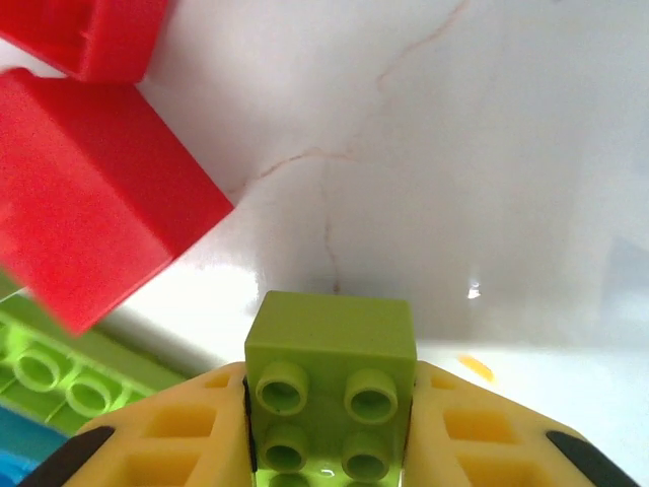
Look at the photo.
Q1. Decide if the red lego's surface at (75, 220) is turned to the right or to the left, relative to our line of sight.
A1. Left

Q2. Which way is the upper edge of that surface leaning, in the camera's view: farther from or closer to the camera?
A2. Closer

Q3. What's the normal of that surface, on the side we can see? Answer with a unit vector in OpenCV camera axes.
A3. [-0.11, 0.36, -0.93]

